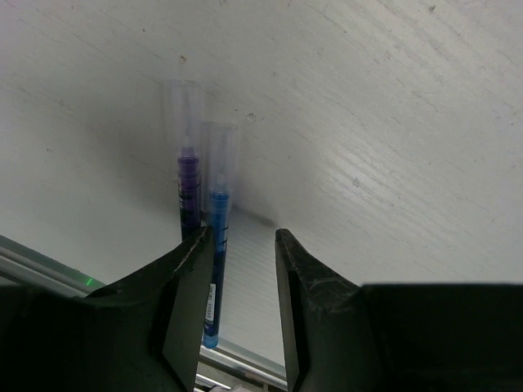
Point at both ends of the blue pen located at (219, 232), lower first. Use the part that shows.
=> (213, 348) and (224, 123)
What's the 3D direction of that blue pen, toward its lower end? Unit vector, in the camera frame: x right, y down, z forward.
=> [-0.10, 0.90, 0.43]
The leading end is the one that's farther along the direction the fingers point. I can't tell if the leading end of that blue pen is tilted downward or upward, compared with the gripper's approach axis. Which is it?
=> Up
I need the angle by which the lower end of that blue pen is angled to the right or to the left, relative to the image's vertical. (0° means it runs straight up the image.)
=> 3° left
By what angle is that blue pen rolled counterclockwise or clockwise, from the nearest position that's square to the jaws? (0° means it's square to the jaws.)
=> 6° CW
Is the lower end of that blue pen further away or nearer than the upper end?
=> Further away
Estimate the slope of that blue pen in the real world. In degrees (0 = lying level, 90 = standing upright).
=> 4°
